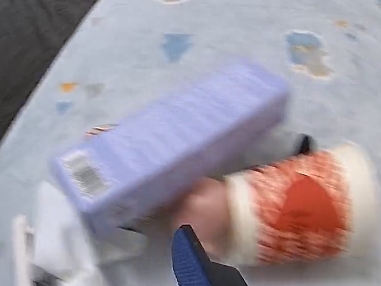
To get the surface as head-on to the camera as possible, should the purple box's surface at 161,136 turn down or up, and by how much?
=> Turn it down by 42°
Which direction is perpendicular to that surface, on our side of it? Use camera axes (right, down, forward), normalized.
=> [0.02, -0.66, -0.76]
